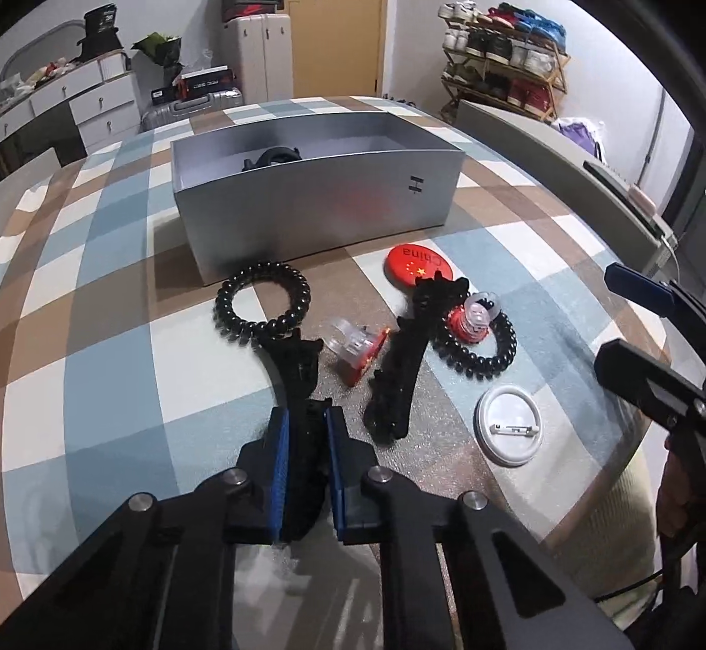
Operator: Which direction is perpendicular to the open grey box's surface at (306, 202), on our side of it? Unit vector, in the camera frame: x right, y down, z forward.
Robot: (0.44, 0.74, -0.50)
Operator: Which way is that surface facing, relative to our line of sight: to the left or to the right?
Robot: right
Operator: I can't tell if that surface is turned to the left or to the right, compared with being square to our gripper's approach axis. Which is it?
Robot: right
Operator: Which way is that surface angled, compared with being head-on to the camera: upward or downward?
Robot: down
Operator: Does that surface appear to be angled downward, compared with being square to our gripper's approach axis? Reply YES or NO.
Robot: YES
